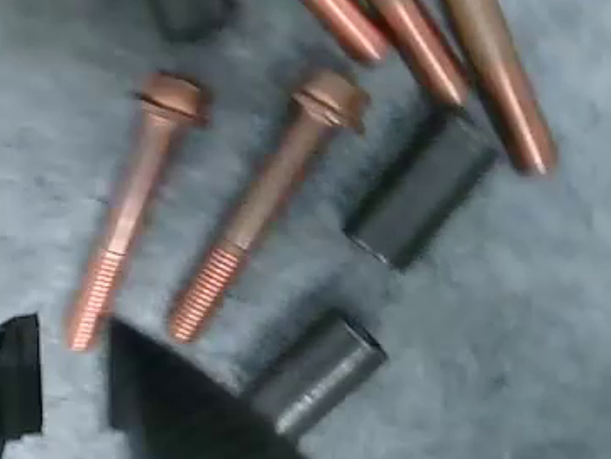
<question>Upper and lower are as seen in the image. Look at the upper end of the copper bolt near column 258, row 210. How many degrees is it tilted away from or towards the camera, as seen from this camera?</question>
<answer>11° towards</answer>
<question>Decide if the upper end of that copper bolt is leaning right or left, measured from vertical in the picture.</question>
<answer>Right</answer>
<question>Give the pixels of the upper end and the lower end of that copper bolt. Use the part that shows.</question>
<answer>column 345, row 77 and column 175, row 337</answer>
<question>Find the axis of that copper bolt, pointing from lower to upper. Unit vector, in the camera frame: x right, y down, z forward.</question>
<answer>x=0.54, y=-0.82, z=-0.17</answer>
